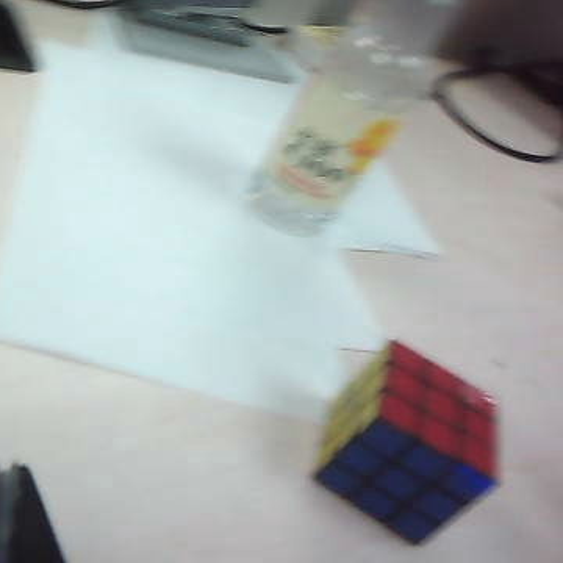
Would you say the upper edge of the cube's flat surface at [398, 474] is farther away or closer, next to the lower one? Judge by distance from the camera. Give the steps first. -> Normal (right, down, forward): [-0.19, 0.53, -0.83]
Result: closer
